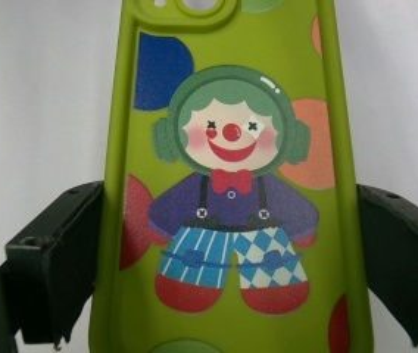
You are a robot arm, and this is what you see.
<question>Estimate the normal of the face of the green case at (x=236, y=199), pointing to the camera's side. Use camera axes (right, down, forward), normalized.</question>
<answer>[0.05, -0.28, -0.96]</answer>
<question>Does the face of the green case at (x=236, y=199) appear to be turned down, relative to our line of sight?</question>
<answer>nope</answer>
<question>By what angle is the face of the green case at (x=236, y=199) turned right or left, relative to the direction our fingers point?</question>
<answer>0°</answer>
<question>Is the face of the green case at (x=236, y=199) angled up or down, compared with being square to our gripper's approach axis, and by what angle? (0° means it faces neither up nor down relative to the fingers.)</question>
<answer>34° up</answer>
